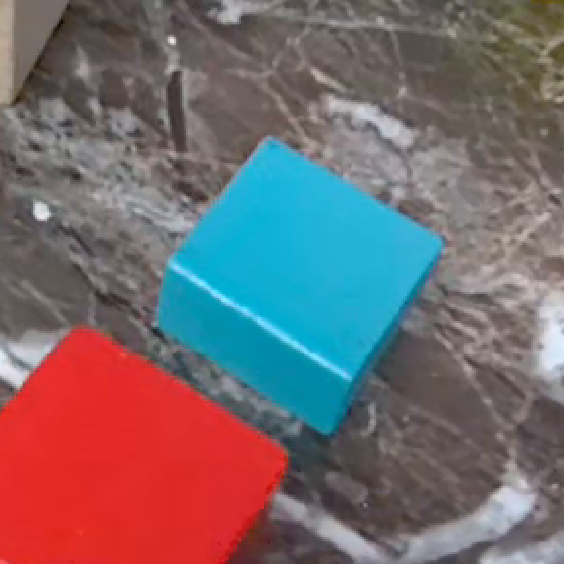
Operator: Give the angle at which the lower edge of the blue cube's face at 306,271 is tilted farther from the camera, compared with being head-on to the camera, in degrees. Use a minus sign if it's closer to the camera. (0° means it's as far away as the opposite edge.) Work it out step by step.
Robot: Normal (right, down, forward): (0.18, -0.59, -0.79)
Result: -38
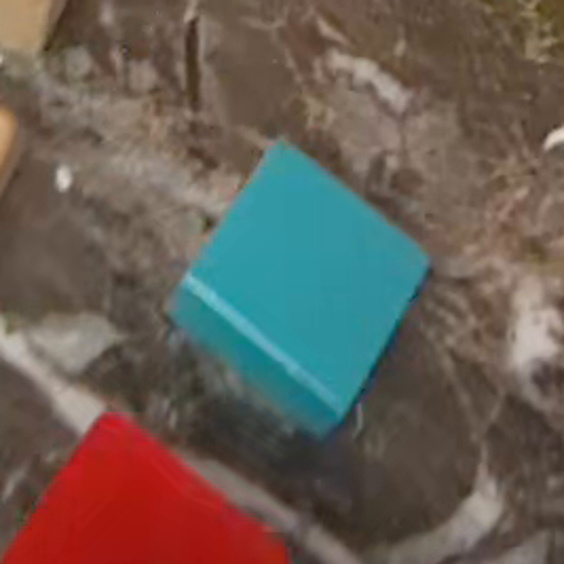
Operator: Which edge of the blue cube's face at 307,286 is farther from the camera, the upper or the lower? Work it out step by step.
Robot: Normal (right, down, forward): (0.24, -0.31, -0.92)
Result: the upper edge
